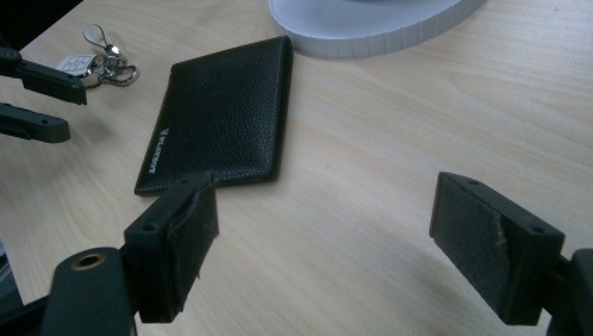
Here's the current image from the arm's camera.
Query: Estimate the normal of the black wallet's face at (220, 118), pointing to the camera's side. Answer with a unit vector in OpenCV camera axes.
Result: [-0.32, -0.46, -0.83]
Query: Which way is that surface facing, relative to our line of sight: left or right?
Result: left
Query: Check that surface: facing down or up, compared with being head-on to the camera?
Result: up
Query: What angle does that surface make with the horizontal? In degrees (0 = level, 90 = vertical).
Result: 2 degrees
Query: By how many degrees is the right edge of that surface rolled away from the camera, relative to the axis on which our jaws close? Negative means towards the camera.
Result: -19
